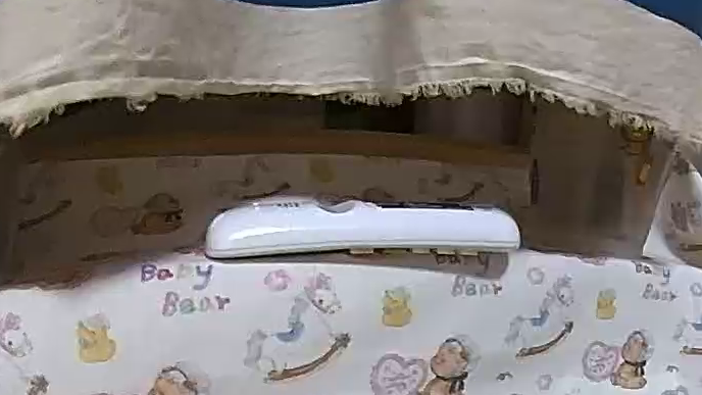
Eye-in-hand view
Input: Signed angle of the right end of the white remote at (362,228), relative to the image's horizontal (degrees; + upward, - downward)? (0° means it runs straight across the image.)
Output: -1
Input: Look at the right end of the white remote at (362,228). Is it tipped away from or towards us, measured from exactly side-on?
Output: Away
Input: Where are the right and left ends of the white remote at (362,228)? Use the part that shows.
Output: (521,236) and (204,233)
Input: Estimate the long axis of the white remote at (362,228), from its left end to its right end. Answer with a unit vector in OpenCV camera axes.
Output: (0.99, 0.04, 0.17)
